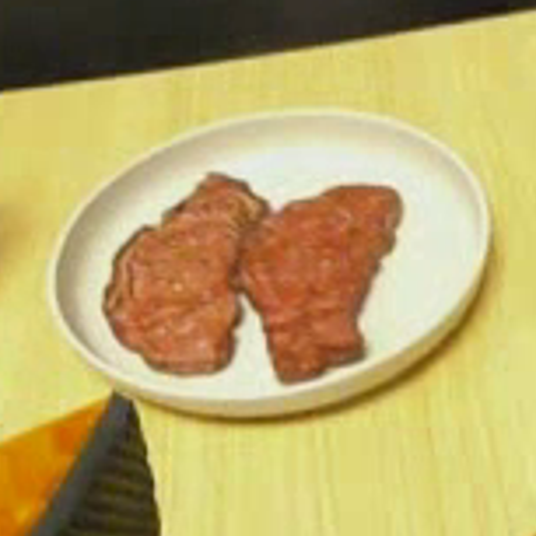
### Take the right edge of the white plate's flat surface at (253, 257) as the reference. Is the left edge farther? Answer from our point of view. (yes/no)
Yes.

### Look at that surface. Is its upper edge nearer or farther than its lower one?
Farther.

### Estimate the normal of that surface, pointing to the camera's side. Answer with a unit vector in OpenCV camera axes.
x=-0.24, y=-0.65, z=-0.72

